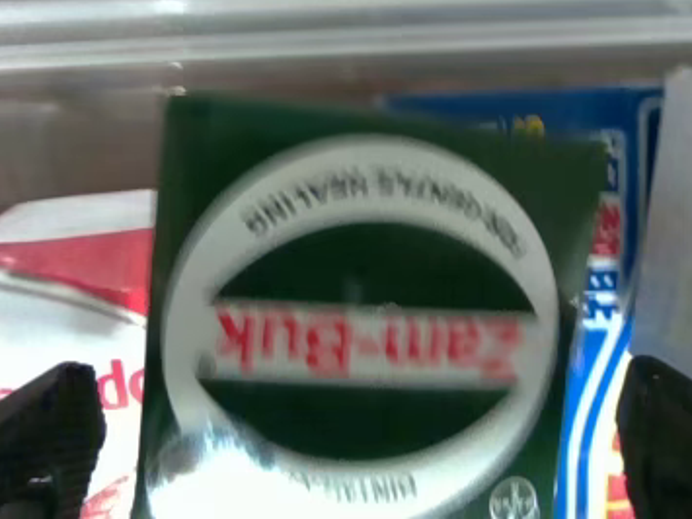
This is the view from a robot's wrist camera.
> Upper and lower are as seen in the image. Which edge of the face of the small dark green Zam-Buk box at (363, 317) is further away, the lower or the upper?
The lower edge
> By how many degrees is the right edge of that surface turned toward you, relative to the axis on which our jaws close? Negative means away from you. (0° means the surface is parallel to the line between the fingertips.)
-3
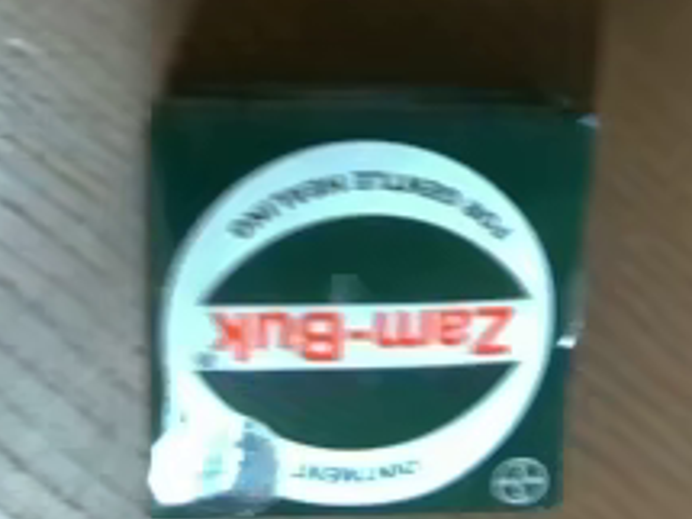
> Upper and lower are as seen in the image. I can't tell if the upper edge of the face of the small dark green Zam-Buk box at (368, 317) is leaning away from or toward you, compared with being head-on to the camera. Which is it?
Toward me
